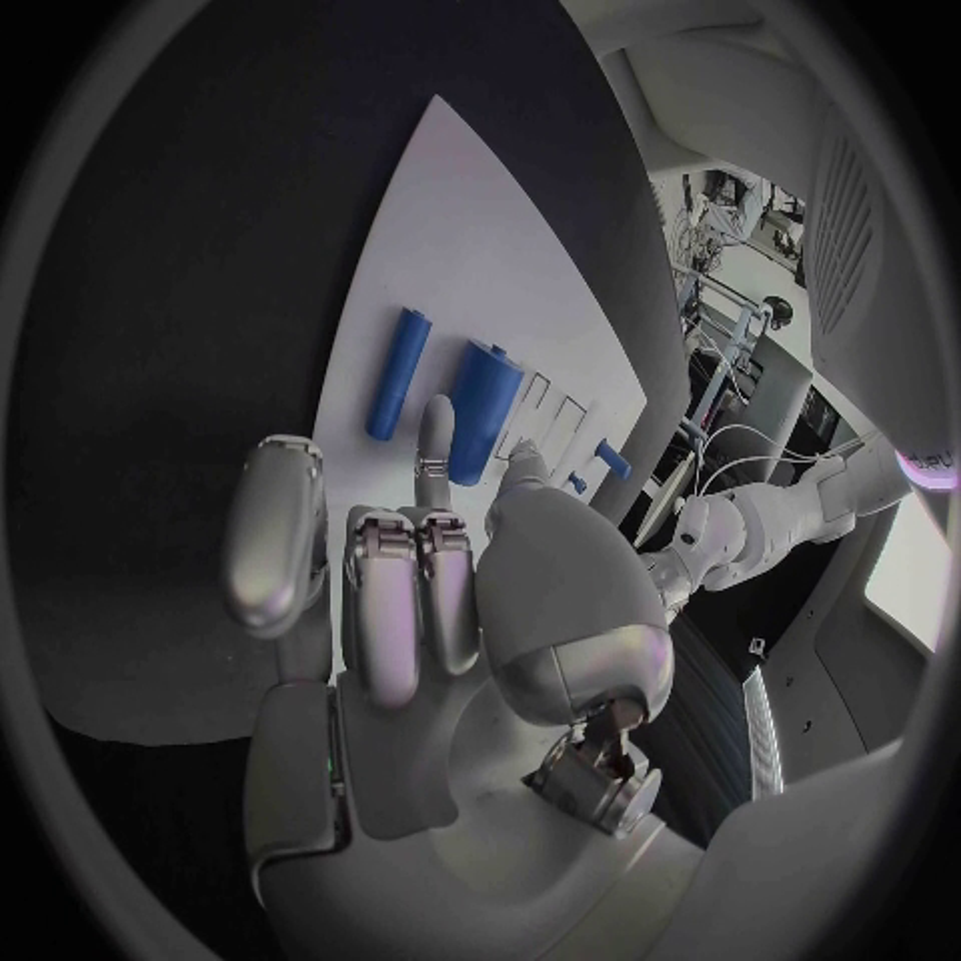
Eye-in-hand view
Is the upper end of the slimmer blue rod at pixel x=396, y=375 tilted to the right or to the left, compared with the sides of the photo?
Right
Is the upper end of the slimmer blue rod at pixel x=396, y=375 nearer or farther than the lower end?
Nearer
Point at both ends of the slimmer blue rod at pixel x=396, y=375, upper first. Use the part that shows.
x=419, y=312 and x=375, y=439
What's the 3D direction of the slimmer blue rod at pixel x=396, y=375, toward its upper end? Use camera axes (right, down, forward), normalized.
(0.46, -0.83, -0.32)
